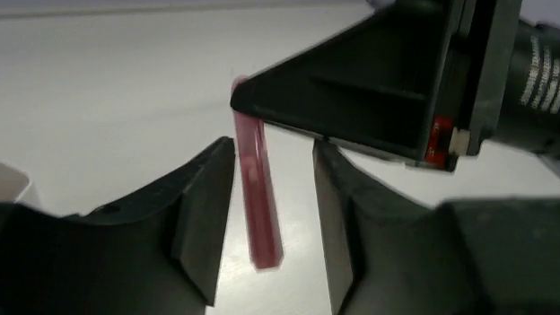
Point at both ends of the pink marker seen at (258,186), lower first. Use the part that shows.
(270,268) and (247,110)
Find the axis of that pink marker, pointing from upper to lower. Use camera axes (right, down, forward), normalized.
[0.15, 0.99, -0.05]
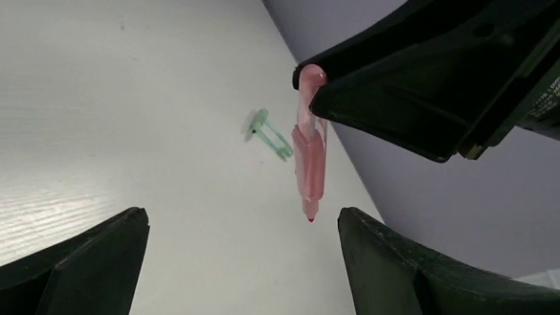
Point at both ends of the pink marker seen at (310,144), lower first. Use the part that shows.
(313,221) and (306,64)
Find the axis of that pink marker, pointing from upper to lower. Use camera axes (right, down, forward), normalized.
[0.09, 0.85, 0.52]
